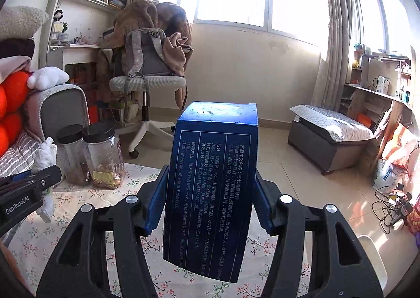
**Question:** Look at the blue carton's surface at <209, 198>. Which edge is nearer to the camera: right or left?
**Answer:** The right edge.

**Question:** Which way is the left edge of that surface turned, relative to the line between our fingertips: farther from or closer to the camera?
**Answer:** Farther from the camera.

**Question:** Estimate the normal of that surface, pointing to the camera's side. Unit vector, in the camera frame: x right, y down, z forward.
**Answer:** (-0.16, -0.12, -0.98)

